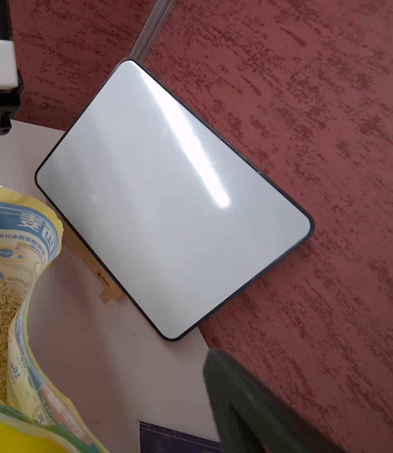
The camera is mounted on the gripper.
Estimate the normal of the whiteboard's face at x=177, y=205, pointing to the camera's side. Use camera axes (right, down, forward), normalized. (0.04, 0.06, -1.00)
